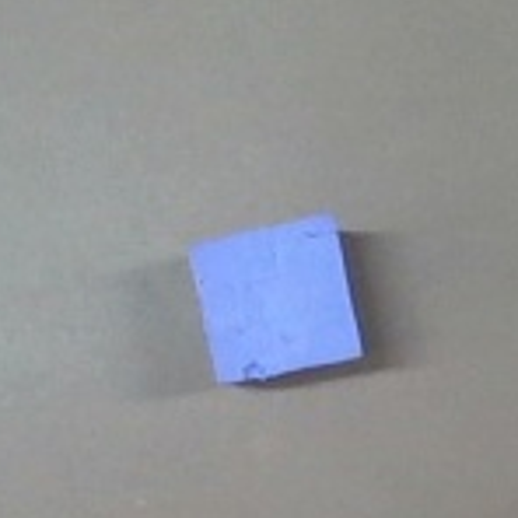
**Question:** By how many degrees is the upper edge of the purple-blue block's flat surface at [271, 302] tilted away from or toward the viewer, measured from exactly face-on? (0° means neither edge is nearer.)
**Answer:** 2° away from the viewer

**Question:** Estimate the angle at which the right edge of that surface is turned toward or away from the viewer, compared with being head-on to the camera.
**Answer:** 1° toward the viewer

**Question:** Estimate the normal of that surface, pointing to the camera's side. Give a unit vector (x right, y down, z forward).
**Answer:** [-0.02, -0.07, -1.00]

